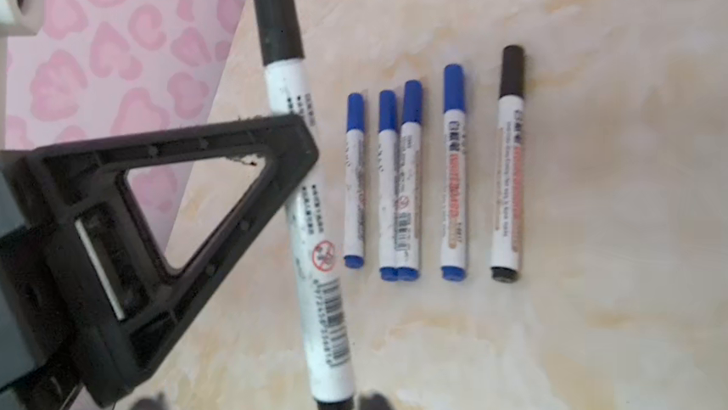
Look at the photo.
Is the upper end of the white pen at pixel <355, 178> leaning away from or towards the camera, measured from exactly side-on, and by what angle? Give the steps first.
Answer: Ends: upper <355, 92>; lower <354, 268>
Axis, lower to upper (right, down, forward): x=0.01, y=-0.91, z=0.42
Result: 28° away
